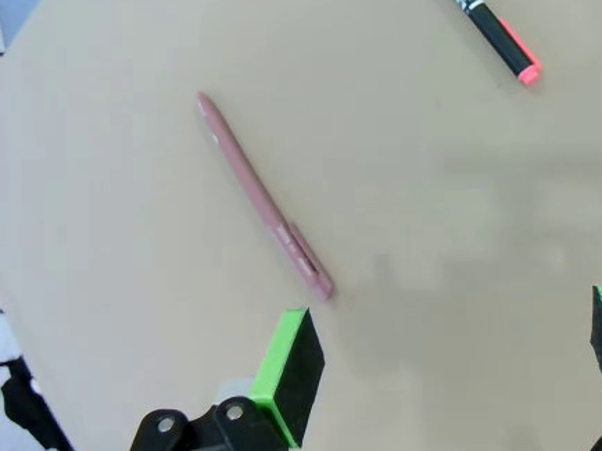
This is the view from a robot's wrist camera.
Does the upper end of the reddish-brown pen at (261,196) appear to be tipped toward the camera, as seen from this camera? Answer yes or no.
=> No.
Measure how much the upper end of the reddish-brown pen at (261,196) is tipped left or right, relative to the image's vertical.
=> 33 degrees left.
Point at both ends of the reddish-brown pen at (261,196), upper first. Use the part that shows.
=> (198,92) and (330,297)
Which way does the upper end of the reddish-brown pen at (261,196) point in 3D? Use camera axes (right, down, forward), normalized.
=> [-0.55, -0.80, 0.23]
